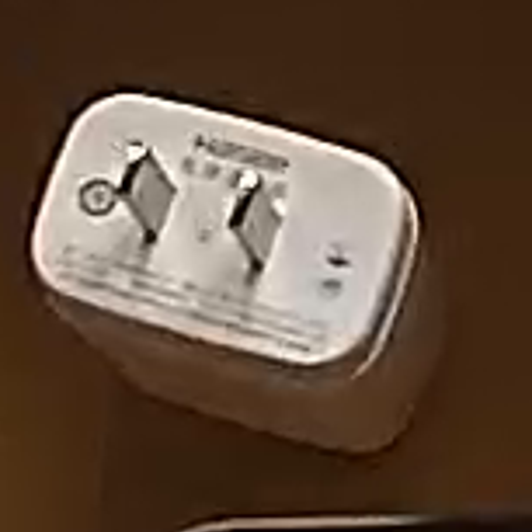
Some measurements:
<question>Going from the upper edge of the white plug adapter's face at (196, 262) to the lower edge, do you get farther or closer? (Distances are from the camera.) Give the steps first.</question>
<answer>Normal (right, down, forward): x=-0.17, y=-0.27, z=-0.95
Result: Closer.</answer>
